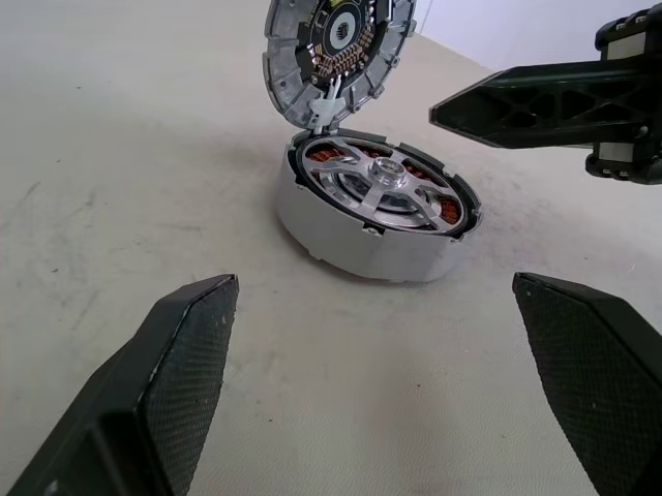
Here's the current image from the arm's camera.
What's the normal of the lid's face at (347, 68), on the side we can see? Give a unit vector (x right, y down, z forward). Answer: [0.70, 0.50, -0.50]
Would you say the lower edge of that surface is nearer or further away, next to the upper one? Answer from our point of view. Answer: further away
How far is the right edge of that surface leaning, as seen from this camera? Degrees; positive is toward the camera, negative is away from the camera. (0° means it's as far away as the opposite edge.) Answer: -49
